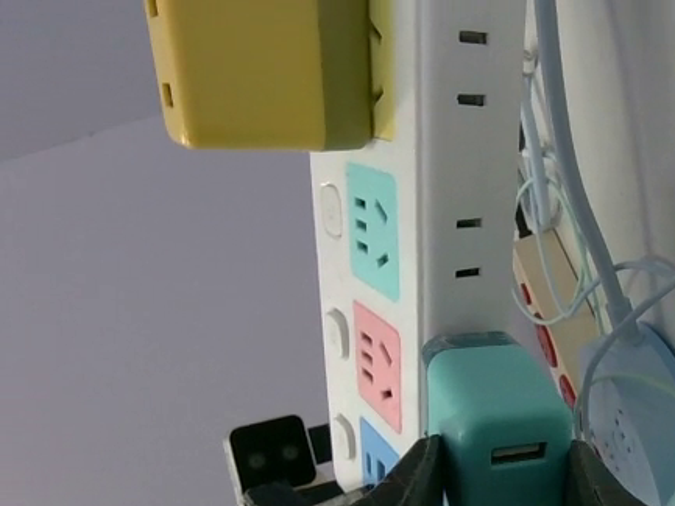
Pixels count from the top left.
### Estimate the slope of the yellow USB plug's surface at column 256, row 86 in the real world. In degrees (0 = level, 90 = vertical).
77°.

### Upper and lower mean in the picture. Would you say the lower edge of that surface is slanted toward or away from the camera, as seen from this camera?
Away.

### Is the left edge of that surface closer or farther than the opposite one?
Closer.

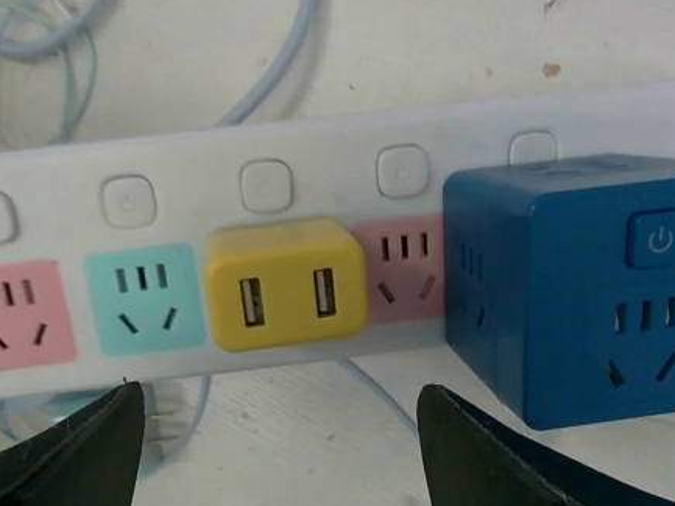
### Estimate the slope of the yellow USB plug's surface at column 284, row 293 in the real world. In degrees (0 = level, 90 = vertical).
27°.

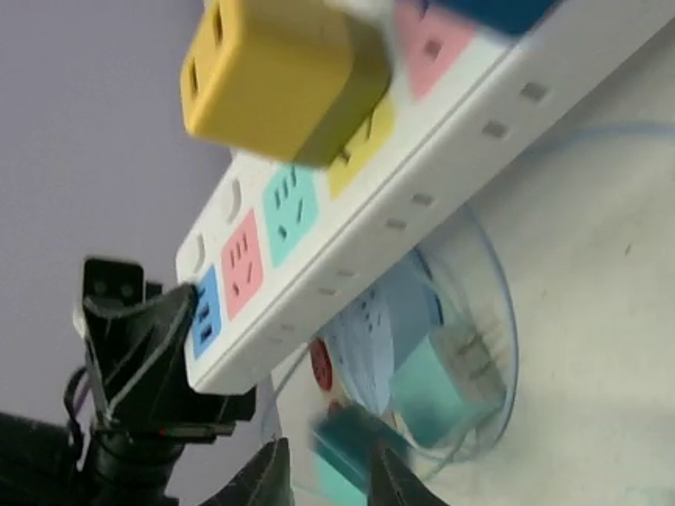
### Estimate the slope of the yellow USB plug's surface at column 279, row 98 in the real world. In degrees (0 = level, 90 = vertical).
77°.

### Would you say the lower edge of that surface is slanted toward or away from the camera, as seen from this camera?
Away.

